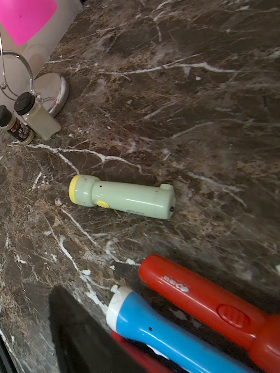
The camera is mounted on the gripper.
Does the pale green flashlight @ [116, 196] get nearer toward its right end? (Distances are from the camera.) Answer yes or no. Yes
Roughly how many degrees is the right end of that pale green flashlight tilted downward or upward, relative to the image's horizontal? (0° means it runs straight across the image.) Downward by 10°
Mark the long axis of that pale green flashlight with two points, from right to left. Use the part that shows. [174, 207] and [69, 188]
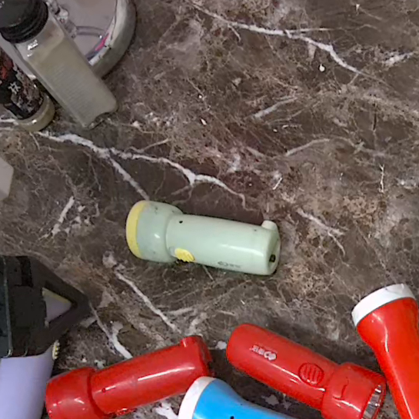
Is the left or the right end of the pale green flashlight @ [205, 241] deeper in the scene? The left end
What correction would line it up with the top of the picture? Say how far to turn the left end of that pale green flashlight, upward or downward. Turn it downward by 11°
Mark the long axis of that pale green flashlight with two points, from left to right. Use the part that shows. [126, 226] and [278, 255]
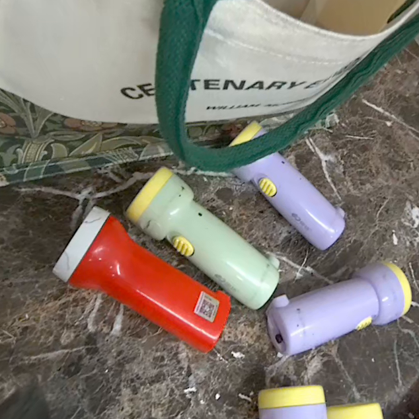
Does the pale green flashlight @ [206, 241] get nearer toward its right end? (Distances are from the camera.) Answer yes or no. No
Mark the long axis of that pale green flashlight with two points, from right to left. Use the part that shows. [270, 297] and [143, 186]
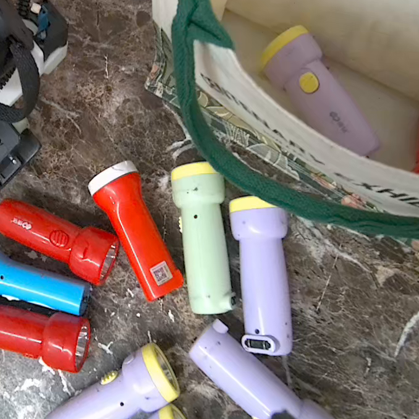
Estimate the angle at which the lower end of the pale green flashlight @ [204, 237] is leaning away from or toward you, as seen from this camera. Toward me by 1°
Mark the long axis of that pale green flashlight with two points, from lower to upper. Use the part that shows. [214, 314] and [195, 162]
